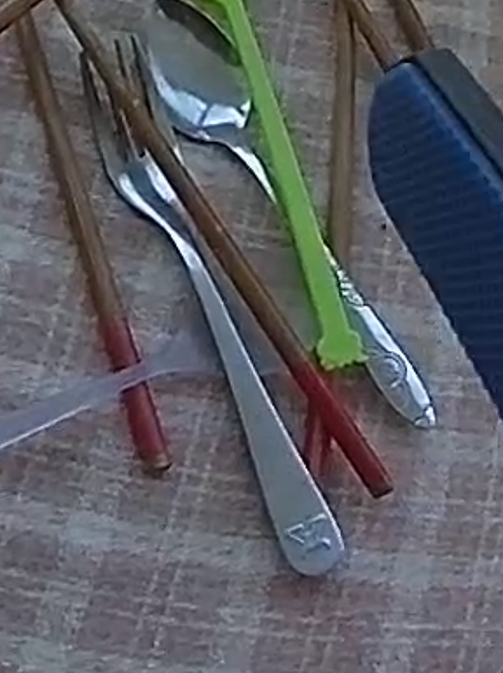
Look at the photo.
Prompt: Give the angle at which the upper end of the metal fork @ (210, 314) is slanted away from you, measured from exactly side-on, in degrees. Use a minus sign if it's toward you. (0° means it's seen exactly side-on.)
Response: 12

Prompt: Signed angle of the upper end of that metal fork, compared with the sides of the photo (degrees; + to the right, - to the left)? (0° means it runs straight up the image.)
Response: -26

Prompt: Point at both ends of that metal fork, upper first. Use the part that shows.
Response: (82, 55) and (333, 568)

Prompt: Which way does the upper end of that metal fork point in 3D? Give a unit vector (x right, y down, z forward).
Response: x=-0.45, y=-0.88, z=0.16

